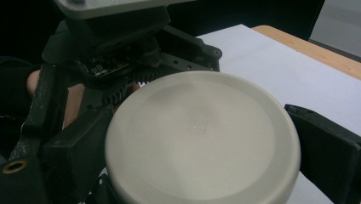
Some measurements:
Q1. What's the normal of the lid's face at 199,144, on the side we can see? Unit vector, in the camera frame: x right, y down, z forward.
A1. [-0.04, -0.68, -0.73]

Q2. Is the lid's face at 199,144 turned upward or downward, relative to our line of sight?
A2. Up

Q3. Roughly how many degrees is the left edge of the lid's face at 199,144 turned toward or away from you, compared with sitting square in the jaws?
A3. Away by 3 degrees

